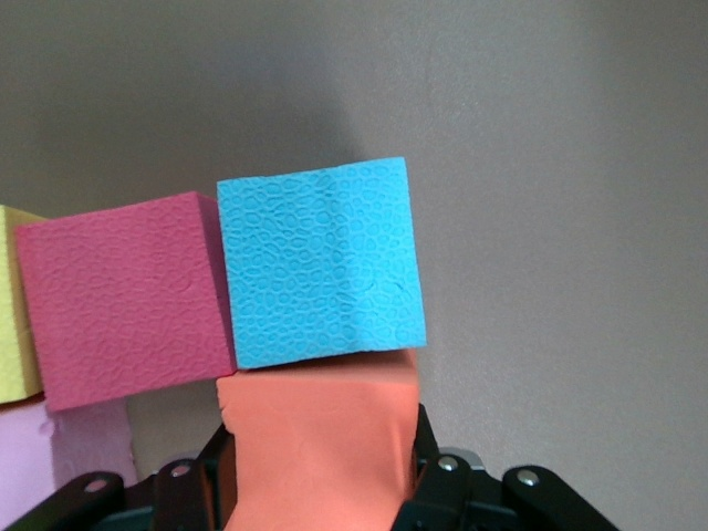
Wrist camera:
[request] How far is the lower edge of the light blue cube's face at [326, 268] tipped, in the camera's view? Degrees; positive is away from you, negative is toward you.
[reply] -4
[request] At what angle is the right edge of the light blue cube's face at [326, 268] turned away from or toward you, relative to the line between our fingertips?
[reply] 3 degrees toward me
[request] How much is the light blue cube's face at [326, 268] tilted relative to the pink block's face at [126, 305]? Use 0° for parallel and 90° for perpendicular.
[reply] 2 degrees
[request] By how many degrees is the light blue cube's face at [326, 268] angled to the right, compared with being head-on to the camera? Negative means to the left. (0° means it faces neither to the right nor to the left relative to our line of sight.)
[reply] -6
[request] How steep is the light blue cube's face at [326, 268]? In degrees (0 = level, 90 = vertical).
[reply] 3 degrees
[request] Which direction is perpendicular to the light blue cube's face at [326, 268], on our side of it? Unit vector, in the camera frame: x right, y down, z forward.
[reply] (-0.04, -0.07, -1.00)
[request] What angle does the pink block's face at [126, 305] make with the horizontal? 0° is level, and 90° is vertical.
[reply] 2 degrees
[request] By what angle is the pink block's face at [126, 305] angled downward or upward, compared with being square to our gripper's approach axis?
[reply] 10 degrees upward
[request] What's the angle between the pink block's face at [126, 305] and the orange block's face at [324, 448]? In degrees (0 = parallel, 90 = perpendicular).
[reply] 7 degrees
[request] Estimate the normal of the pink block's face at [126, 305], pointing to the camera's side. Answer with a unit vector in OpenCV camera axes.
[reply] (-0.01, -0.06, -1.00)
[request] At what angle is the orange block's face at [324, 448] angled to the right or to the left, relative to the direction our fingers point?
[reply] 6 degrees to the left
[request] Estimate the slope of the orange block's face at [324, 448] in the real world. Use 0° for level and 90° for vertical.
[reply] 5 degrees
